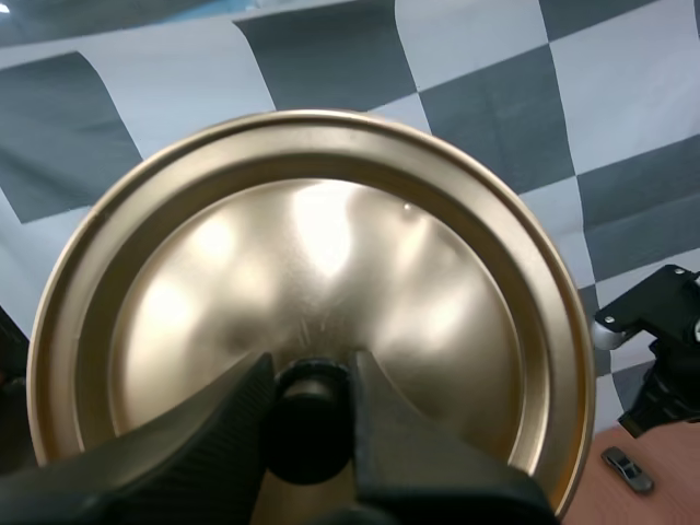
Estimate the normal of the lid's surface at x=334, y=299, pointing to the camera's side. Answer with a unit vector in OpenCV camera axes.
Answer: [-0.01, -0.03, -1.00]
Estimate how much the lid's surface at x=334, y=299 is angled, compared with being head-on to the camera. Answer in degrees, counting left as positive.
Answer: 2
